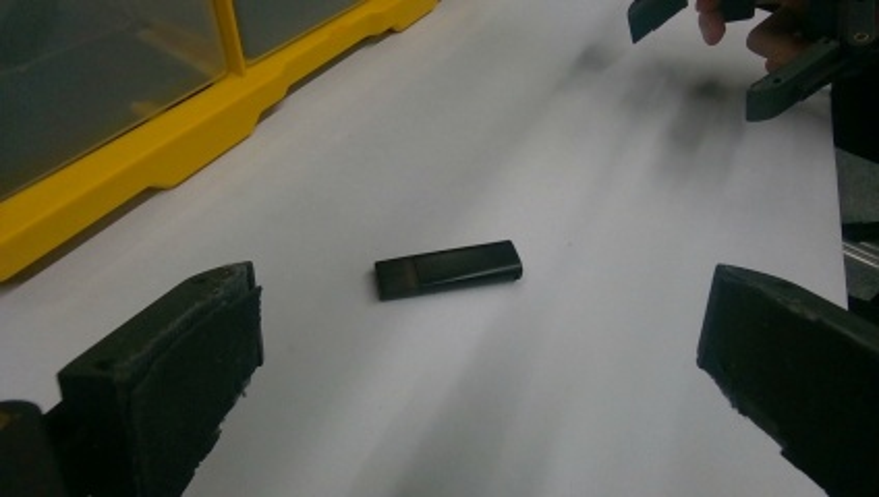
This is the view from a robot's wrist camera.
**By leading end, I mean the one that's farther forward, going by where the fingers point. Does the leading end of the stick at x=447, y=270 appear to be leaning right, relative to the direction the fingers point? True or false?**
True.

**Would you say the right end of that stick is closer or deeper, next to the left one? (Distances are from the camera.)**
Deeper.

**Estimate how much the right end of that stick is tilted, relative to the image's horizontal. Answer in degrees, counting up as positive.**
10

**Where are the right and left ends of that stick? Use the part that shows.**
x=520, y=257 and x=375, y=283

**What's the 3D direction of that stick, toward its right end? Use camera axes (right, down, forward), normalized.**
(0.96, -0.16, 0.24)

